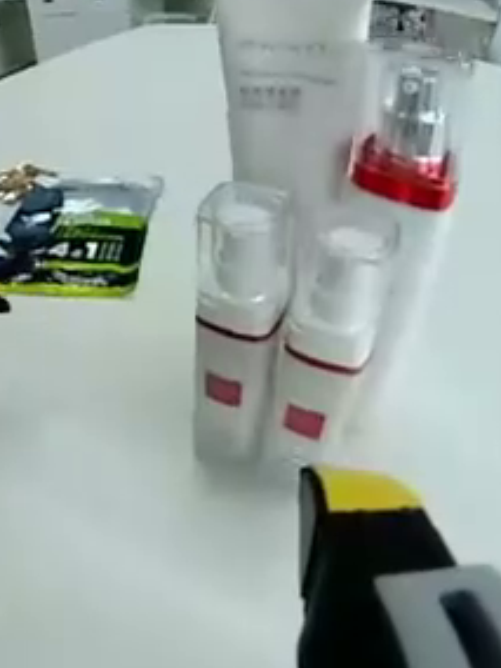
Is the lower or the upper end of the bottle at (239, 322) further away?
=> Lower
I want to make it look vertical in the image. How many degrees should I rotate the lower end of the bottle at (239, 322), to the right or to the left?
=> Turn it 6° right
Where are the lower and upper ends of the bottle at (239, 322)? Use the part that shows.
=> (220, 461) and (249, 183)
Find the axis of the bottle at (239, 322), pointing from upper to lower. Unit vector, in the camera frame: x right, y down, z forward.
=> x=-0.09, y=0.80, z=0.59
